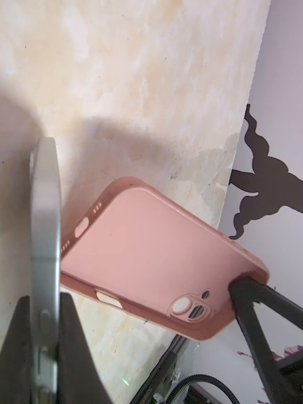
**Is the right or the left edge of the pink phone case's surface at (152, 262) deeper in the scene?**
the right edge

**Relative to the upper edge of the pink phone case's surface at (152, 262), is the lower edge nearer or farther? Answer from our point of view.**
farther

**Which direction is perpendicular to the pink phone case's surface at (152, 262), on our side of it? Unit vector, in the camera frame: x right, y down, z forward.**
[0.43, 0.59, -0.68]

